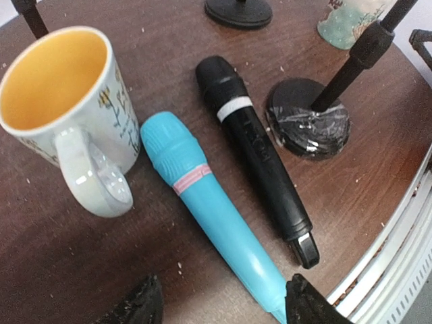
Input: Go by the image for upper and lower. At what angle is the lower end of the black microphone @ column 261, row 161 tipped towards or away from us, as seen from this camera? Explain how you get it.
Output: Ends: lower column 312, row 266; upper column 205, row 59
Axis, upper to lower (right, down, forward): [0.43, 0.88, -0.19]
Result: Towards us by 8°
